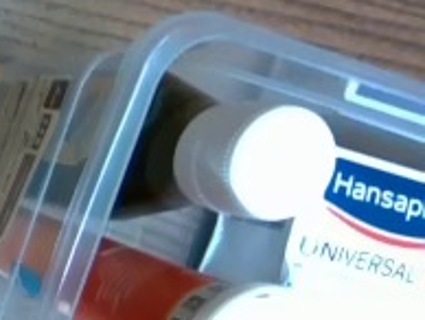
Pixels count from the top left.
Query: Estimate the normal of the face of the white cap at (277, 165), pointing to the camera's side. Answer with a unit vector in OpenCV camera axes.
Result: x=0.65, y=0.07, z=-0.76
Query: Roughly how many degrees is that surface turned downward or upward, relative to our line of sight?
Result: 7 degrees downward
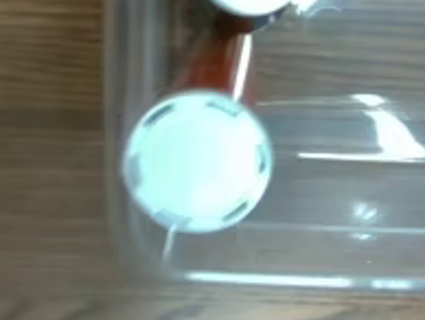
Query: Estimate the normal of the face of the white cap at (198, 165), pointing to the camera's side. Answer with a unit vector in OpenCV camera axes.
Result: x=-0.10, y=0.30, z=-0.95
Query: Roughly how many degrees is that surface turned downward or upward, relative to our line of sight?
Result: 18 degrees downward
